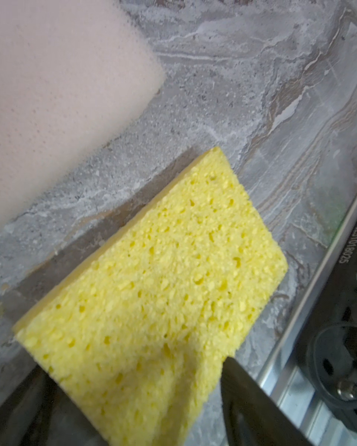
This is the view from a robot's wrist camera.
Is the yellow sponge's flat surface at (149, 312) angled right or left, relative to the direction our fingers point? Right.
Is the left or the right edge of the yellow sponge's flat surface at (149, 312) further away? Right.
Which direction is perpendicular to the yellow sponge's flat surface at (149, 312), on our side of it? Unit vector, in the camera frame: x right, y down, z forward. (0.56, -0.17, -0.81)
